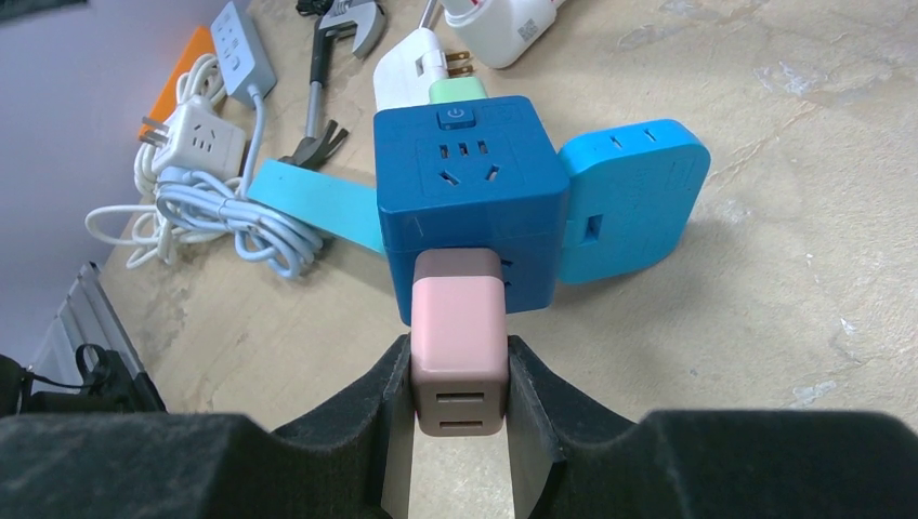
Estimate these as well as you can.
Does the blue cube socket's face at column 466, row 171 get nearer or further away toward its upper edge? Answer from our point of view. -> Further away
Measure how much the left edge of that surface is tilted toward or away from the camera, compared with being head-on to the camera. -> 5 degrees away
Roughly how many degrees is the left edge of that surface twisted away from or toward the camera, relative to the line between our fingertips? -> 3 degrees away
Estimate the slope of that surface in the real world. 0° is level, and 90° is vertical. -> 34 degrees
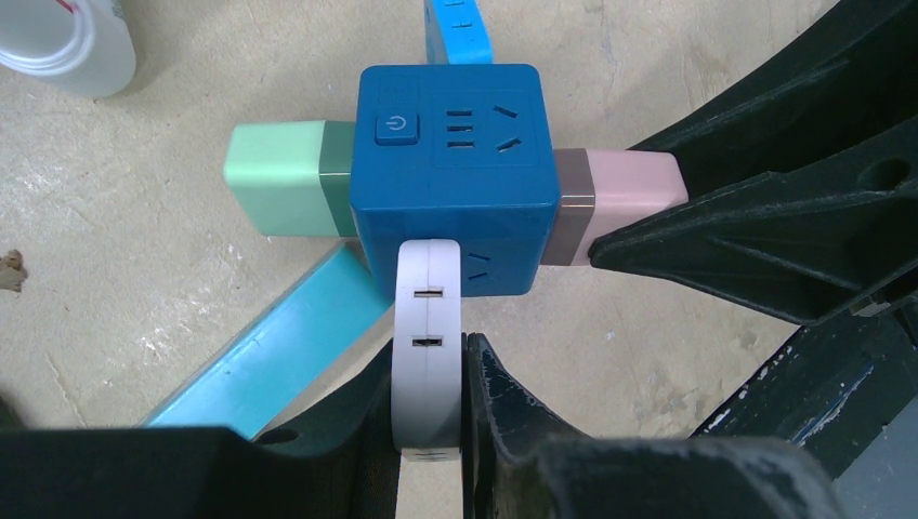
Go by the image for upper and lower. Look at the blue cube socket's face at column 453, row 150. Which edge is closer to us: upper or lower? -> Lower
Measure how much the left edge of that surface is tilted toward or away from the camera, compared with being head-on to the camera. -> 1 degree away
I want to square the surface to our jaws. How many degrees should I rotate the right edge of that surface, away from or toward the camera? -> 0 degrees
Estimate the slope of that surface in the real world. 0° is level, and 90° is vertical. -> 36 degrees
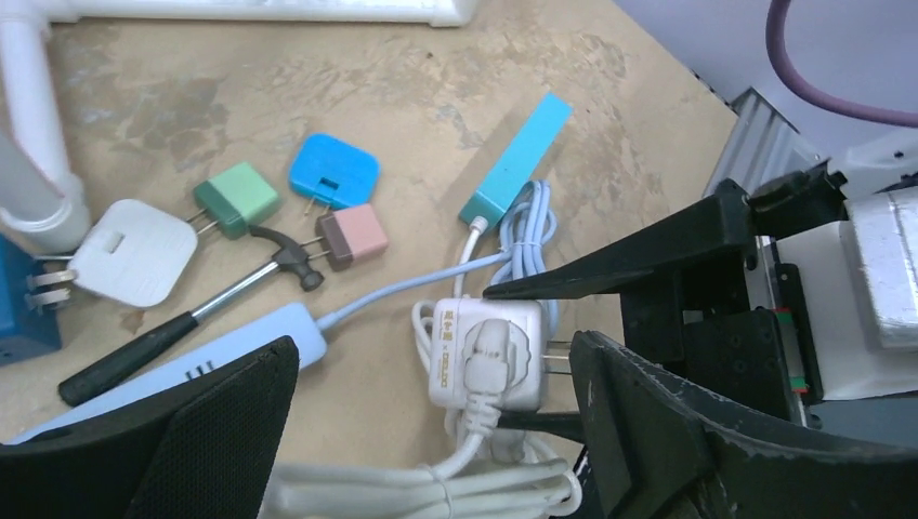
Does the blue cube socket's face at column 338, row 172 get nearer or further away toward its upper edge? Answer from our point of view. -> Further away
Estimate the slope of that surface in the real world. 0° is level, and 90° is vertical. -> 1 degree
